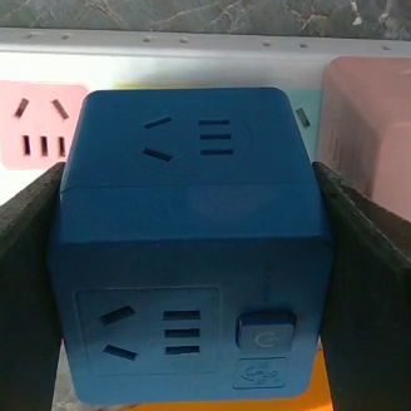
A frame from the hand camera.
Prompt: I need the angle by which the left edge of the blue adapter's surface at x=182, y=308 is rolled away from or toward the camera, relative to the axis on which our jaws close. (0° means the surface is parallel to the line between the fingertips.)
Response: toward the camera by 2 degrees

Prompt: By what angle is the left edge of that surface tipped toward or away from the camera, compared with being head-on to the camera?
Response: toward the camera by 1 degree

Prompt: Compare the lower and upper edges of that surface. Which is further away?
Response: the lower edge

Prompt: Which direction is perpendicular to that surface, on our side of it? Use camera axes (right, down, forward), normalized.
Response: [0.05, 0.66, -0.75]

